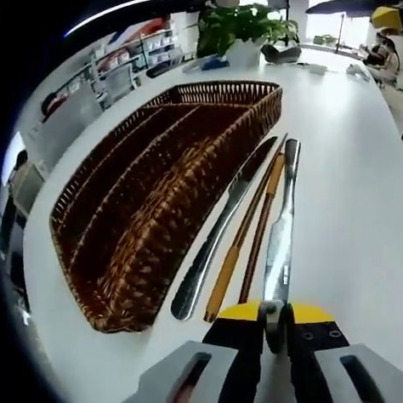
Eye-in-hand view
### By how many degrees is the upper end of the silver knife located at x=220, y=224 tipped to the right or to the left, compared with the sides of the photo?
26 degrees to the right

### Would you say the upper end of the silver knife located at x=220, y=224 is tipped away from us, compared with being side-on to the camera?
Yes

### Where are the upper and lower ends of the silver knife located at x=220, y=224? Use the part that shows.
x=271, y=134 and x=179, y=319

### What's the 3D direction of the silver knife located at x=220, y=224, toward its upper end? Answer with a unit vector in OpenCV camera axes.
x=0.48, y=-0.77, z=0.41

